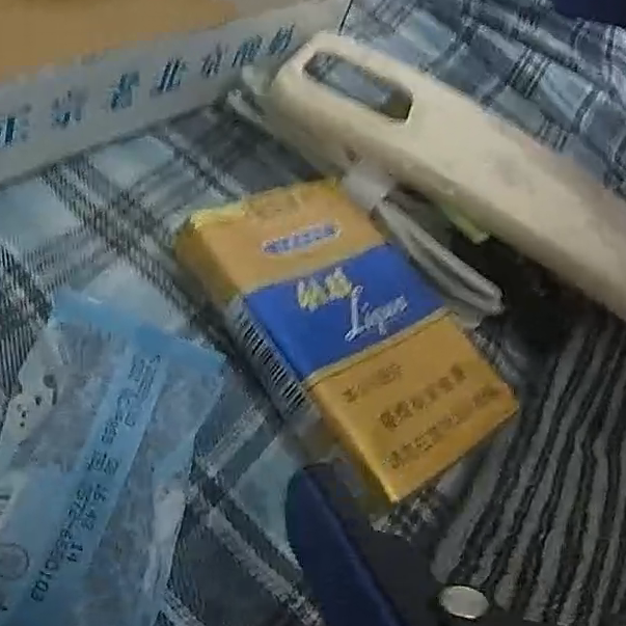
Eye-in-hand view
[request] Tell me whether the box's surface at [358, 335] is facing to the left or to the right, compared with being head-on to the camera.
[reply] Right
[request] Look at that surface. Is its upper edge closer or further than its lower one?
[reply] Further
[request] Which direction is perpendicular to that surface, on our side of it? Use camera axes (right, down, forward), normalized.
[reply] (0.37, -0.59, -0.72)
